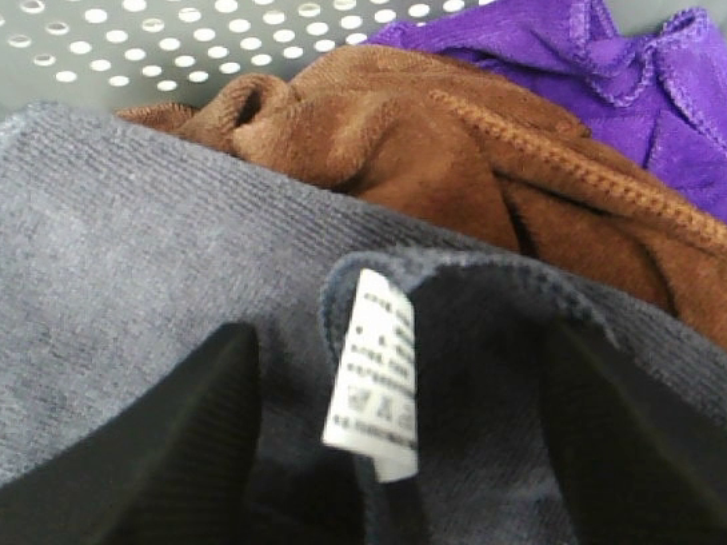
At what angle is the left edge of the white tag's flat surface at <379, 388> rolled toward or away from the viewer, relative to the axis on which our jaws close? 50° toward.
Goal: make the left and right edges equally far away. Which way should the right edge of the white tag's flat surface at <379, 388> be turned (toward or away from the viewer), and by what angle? Turn it 50° toward the viewer.
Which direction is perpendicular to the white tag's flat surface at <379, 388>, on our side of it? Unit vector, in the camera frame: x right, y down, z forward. [0.75, -0.13, -0.64]
